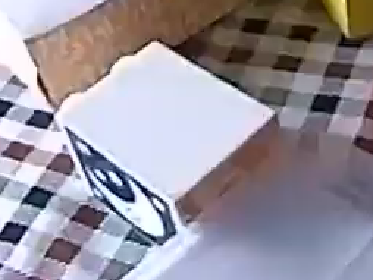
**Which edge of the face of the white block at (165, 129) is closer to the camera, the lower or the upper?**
The lower edge

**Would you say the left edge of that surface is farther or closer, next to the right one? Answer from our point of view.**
Farther

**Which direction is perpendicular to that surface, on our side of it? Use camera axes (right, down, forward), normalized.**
[-0.16, -0.60, -0.78]

